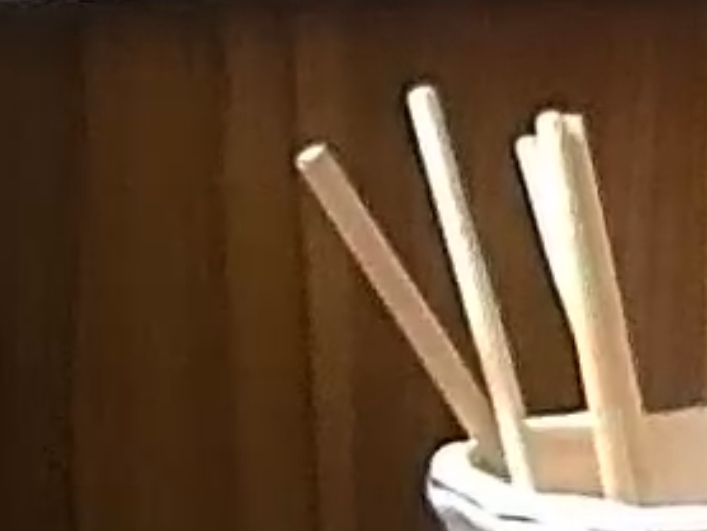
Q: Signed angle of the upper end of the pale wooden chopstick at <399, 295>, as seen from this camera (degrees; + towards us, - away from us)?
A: 5
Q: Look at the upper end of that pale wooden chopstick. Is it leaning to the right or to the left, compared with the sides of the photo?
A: To the left.
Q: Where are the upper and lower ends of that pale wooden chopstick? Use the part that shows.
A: <307, 147> and <492, 442>
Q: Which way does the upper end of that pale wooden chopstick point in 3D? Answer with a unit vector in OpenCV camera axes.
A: x=-0.53, y=-0.84, z=-0.06
